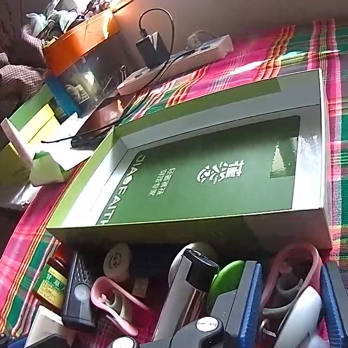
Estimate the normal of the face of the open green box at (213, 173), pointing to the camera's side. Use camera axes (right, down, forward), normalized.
(-0.51, -0.68, -0.52)
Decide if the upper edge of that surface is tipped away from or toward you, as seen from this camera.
Away
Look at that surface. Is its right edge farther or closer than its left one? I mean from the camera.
Closer
